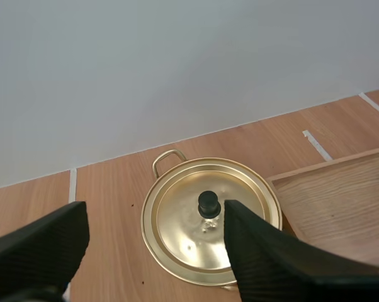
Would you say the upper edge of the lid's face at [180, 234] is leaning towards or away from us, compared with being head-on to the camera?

Away.

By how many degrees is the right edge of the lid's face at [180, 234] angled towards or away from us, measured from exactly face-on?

Towards by 8°.

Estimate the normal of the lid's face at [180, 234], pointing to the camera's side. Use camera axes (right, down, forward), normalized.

(-0.10, -0.67, -0.73)

